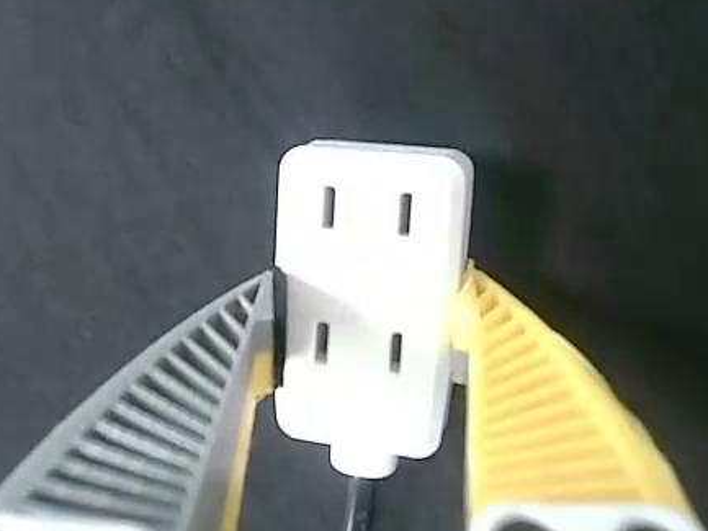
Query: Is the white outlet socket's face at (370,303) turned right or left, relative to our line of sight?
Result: Left.
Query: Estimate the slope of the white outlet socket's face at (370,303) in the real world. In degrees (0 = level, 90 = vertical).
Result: 4°.
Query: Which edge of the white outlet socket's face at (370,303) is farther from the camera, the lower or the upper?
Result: The lower edge.
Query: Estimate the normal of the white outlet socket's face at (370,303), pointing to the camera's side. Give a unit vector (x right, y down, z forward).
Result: x=-0.24, y=0.22, z=-0.94
